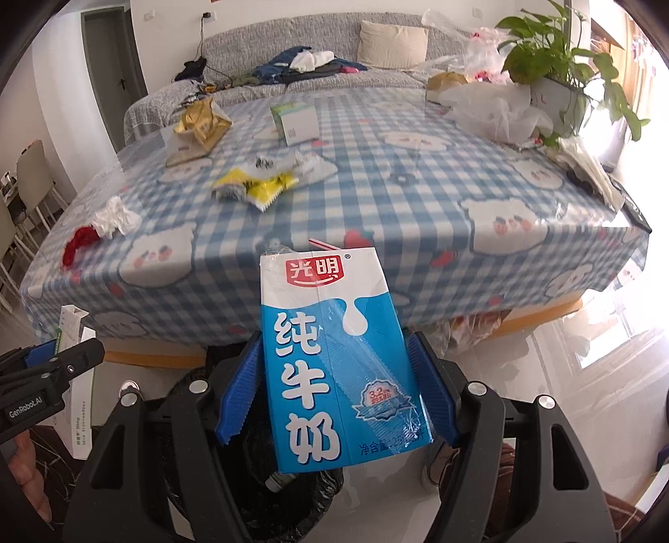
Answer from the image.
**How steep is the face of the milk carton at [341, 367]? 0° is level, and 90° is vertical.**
8 degrees.

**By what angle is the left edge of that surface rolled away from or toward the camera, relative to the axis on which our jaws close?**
Toward by 5 degrees.

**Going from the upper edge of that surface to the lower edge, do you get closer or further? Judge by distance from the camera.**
Closer.

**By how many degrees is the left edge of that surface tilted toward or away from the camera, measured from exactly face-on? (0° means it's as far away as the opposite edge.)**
Toward by 6 degrees.

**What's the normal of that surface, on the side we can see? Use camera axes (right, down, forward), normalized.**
[0.07, -0.60, -0.80]

